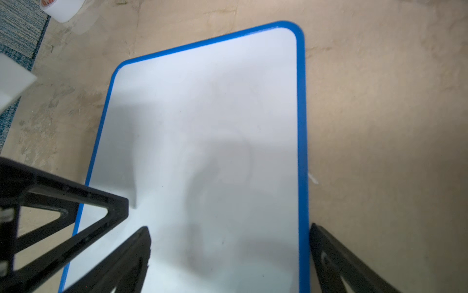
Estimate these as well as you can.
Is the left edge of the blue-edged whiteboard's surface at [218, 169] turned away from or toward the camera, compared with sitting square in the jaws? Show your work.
Normal (right, down, forward): [-0.32, -0.22, -0.92]
Line between the fingertips: [1.00, 0.01, 0.01]
Result: away from the camera

